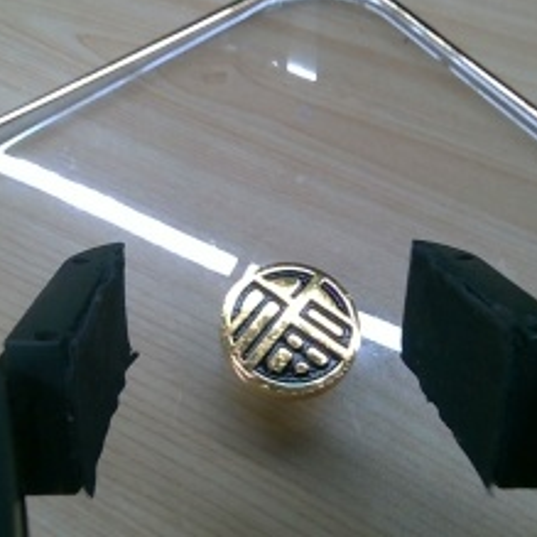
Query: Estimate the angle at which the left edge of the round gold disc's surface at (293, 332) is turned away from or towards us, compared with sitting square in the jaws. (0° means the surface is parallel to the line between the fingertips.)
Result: 0°
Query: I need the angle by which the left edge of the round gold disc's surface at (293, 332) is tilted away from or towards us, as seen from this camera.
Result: towards by 8°
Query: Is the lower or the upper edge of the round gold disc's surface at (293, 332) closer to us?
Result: lower
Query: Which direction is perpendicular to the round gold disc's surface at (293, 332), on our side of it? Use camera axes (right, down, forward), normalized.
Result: x=0.08, y=-0.37, z=-0.92
